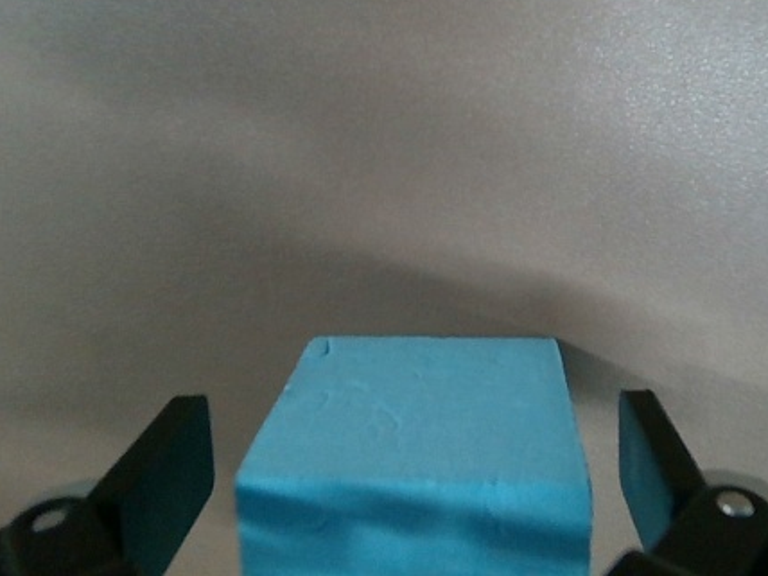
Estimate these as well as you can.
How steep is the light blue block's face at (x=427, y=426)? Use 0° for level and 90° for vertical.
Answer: 90 degrees
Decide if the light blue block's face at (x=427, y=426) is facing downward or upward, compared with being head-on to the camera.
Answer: upward
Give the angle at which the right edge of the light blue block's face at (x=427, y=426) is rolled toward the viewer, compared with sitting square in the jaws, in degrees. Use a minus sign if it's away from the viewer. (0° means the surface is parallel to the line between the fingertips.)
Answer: -2
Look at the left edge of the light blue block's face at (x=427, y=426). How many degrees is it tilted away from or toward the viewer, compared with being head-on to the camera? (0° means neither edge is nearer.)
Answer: 0 degrees
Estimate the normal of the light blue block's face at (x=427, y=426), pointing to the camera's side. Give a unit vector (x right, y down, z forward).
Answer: [-0.01, -0.94, -0.35]
